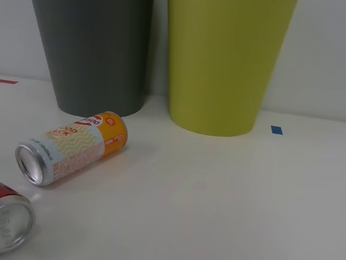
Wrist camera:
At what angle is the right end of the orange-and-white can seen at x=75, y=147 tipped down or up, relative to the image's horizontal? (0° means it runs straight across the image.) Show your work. Ends: right x=124, y=124; left x=22, y=171
Result: 25° up
